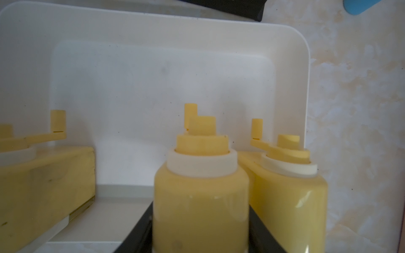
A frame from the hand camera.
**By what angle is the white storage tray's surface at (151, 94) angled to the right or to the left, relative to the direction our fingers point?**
Right by 4 degrees

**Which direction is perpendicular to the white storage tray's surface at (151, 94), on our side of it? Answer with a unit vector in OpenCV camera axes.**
(0.07, 0.03, -1.00)

